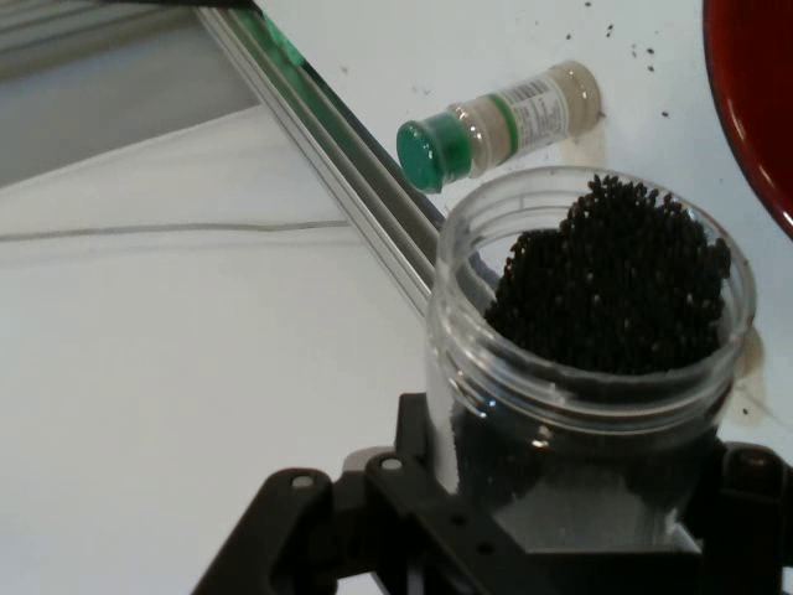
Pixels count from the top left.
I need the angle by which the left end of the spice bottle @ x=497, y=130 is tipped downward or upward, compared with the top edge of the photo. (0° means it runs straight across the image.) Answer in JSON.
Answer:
{"direction": "down", "degrees": 23}
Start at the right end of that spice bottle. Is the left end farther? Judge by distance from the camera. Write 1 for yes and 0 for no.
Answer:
0
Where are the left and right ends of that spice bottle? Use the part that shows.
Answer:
x=403, y=169 and x=597, y=87
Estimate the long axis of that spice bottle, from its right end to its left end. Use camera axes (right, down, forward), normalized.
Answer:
(-0.84, 0.41, -0.36)
